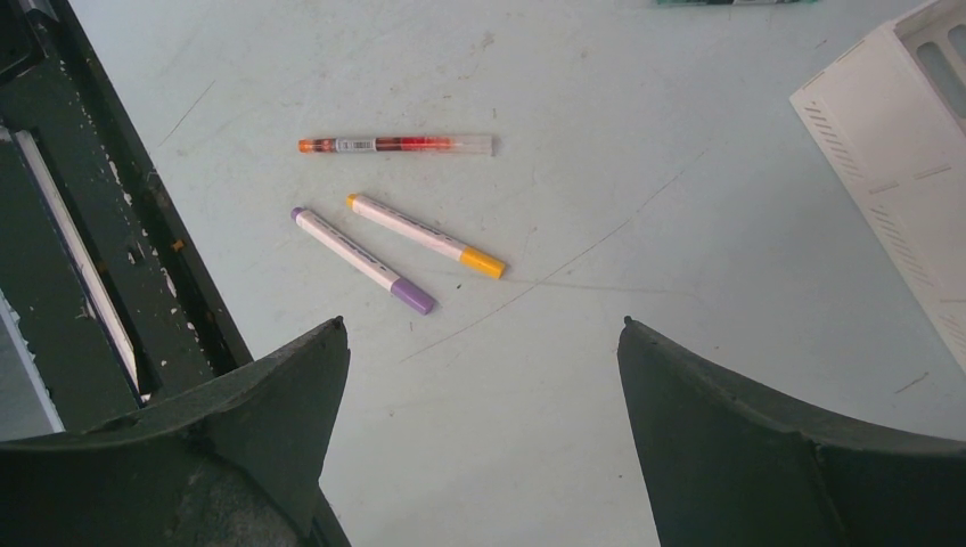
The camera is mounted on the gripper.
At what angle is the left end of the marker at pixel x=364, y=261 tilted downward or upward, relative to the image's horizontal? 36 degrees up
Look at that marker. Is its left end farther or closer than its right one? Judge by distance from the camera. farther
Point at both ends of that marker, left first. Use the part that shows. x=293, y=210 and x=430, y=310
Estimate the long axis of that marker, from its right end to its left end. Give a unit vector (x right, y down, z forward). [-0.81, -0.57, 0.10]
